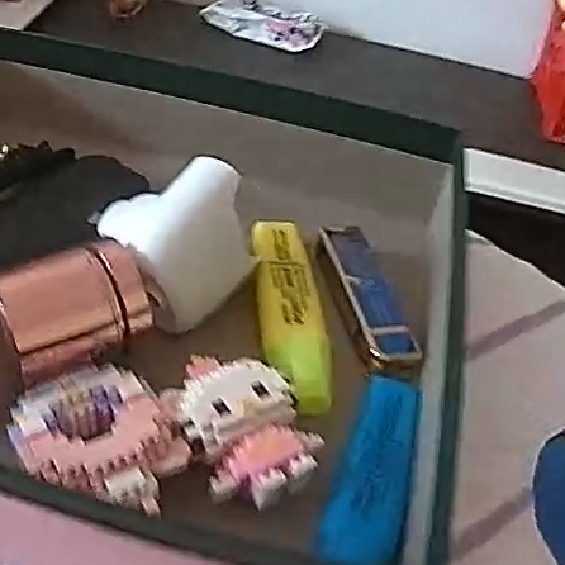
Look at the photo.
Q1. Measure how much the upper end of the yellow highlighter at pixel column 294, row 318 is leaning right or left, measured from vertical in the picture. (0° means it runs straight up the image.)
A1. 13° left

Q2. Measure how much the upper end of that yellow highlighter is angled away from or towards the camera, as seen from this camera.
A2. 45° away

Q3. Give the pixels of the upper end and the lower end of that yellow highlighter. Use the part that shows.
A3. column 270, row 218 and column 316, row 417

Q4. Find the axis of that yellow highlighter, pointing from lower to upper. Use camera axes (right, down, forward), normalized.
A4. [-0.15, -0.67, 0.73]

